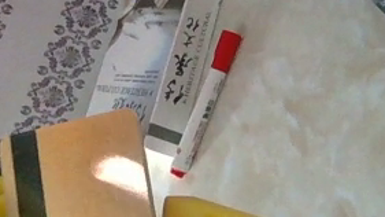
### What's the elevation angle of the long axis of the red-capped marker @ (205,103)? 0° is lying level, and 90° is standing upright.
1°

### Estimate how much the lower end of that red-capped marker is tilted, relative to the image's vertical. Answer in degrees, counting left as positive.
22

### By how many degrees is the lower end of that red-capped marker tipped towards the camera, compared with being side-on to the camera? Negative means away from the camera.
-2

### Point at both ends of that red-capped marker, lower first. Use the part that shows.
(176,176) and (234,31)

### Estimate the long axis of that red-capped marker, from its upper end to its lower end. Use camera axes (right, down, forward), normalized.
[-0.38, 0.92, 0.05]

